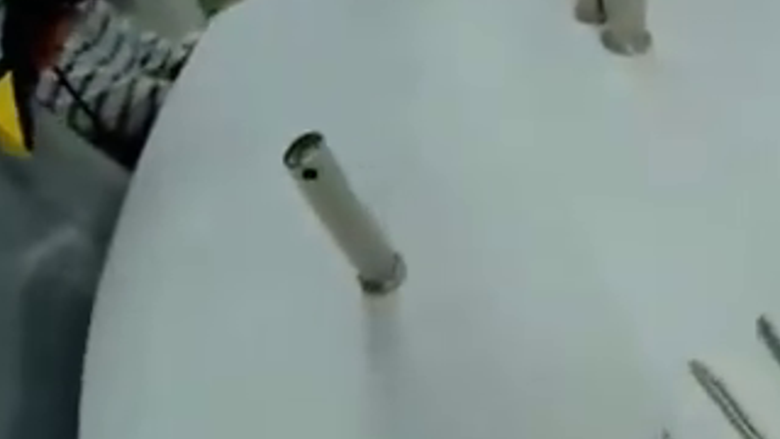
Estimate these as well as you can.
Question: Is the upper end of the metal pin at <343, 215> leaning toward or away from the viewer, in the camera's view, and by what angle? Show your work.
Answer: Ends: upper <296, 139>; lower <394, 289>
Axis, lower to upper (right, down, forward): (-0.38, -0.61, -0.69)
Result: toward by 42°

